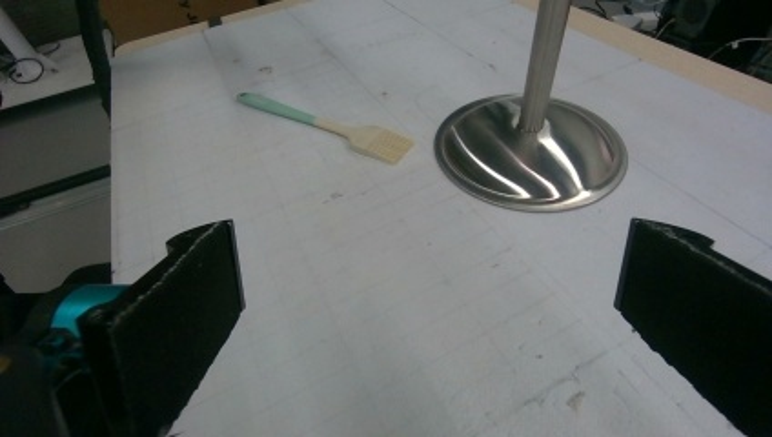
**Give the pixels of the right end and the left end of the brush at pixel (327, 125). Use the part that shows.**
(409, 153) and (238, 94)

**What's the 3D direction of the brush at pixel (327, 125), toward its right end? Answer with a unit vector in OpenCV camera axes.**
x=0.82, y=0.37, z=-0.44

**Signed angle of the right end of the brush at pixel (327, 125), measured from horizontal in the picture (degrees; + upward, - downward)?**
-19

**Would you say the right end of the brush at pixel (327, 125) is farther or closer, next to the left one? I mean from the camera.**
Closer

